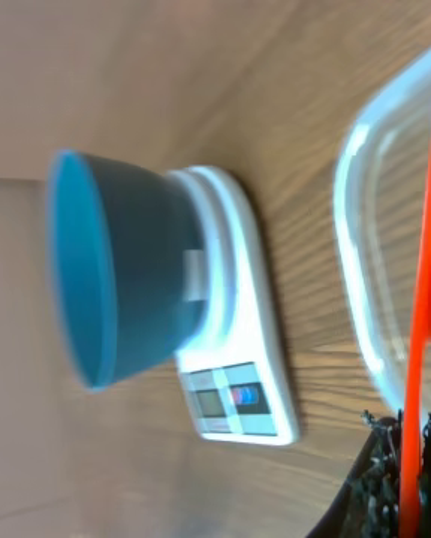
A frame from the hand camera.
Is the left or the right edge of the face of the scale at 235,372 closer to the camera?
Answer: Right.
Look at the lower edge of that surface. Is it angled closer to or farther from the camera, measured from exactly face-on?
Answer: Farther.
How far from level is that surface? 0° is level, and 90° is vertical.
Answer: 6°.
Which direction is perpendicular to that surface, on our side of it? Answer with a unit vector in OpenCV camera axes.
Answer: [-0.89, 0.17, -0.42]
